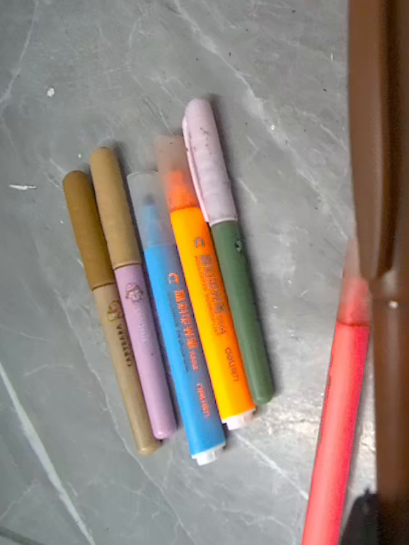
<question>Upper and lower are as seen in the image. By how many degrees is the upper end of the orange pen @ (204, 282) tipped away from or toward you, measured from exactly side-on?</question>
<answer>Away by 12 degrees.</answer>
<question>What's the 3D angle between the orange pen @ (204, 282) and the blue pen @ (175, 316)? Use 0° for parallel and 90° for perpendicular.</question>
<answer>2 degrees.</answer>
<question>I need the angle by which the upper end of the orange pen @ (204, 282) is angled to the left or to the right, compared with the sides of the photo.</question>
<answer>Left by 15 degrees.</answer>
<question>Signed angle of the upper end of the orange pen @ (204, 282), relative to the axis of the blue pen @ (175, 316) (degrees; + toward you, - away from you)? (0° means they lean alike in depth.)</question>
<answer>-1</answer>
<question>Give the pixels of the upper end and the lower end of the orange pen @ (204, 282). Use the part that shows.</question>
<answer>(164, 136) and (243, 425)</answer>
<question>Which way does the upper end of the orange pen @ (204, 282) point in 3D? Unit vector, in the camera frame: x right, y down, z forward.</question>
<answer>x=-0.27, y=-0.94, z=0.20</answer>
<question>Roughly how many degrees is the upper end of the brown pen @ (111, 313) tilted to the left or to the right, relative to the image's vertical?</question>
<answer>Left by 15 degrees.</answer>
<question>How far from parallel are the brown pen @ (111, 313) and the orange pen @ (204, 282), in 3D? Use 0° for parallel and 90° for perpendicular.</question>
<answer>1 degree.</answer>
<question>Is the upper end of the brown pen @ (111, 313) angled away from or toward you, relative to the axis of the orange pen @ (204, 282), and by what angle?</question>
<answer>Toward by 1 degree.</answer>
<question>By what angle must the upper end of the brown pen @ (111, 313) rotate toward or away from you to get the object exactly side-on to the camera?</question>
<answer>Turn it toward me by 10 degrees.</answer>
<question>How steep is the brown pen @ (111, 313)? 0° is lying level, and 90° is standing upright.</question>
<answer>1 degree.</answer>
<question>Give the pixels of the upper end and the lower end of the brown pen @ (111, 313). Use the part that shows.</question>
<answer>(73, 171) and (148, 454)</answer>
